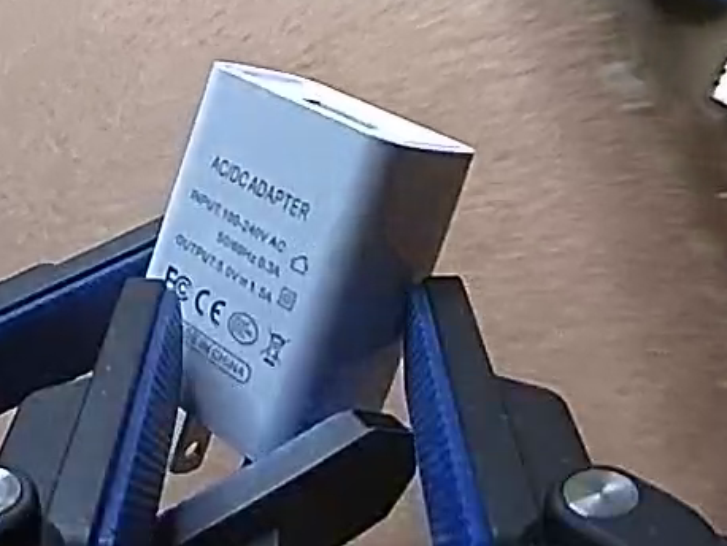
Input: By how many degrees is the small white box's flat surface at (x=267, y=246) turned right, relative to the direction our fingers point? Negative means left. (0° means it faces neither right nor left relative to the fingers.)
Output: -38
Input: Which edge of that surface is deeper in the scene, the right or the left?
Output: left
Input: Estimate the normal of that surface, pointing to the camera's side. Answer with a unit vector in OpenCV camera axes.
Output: (-0.50, 0.01, -0.86)
